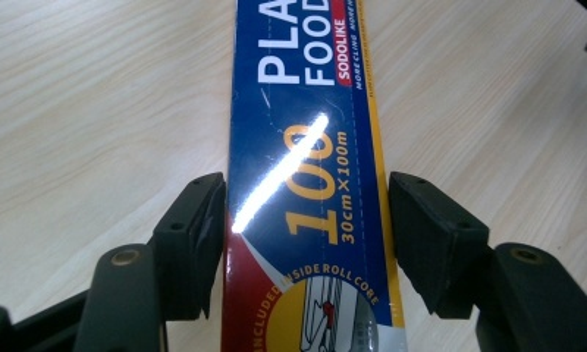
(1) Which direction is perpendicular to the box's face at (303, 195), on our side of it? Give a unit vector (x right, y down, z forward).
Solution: (0.06, -0.39, -0.92)
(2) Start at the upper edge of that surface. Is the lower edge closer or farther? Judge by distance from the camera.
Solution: Closer.
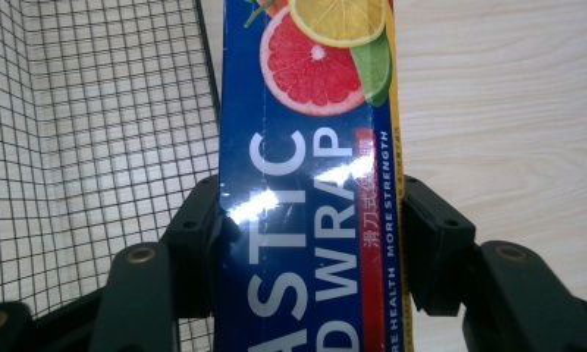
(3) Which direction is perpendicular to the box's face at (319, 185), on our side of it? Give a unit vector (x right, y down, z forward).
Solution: (0.05, -0.18, -0.98)
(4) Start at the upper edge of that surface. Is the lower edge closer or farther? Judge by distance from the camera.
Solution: Closer.
